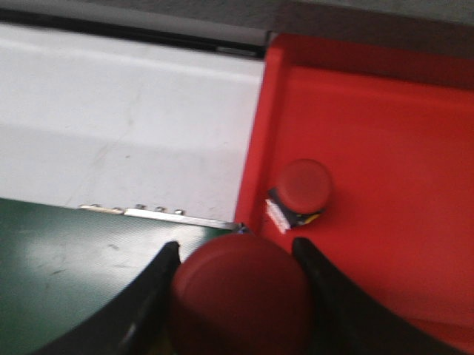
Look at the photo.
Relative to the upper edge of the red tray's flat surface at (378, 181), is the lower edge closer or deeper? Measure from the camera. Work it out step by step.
Normal (right, down, forward): [0.00, -0.27, -0.96]
Result: closer
